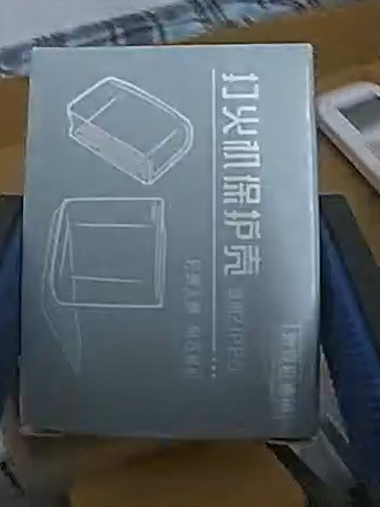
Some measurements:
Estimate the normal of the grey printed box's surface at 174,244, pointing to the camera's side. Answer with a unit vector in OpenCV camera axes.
[-0.09, -0.03, -1.00]
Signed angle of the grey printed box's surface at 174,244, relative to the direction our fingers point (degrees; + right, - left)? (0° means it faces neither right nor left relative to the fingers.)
-9
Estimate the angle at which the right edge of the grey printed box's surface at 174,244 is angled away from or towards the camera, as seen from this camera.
7° towards the camera
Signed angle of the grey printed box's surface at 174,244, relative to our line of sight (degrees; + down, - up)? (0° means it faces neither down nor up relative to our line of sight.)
-2
